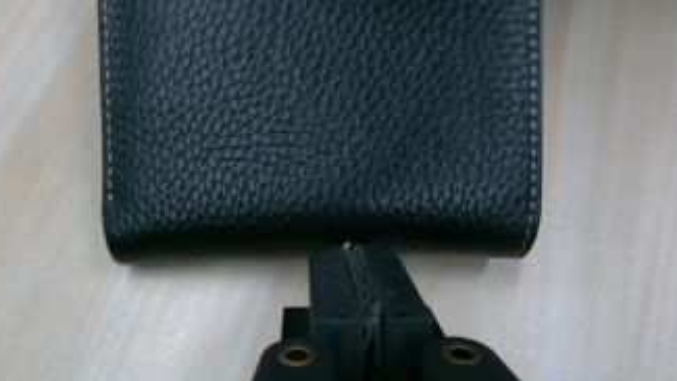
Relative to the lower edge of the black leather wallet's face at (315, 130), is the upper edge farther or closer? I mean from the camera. farther
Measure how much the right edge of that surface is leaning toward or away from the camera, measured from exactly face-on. 0°
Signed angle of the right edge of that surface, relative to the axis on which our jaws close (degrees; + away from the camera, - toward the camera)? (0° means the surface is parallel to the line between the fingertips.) 0
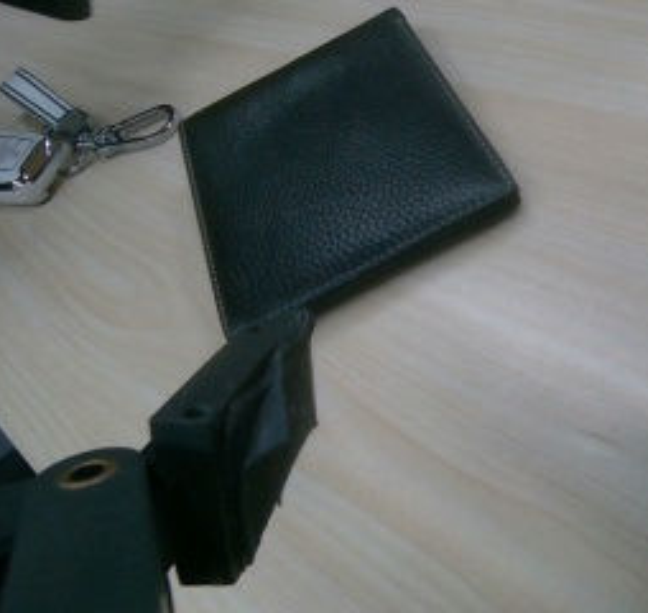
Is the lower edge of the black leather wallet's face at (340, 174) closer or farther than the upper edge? closer
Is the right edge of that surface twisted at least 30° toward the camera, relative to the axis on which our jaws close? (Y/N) N
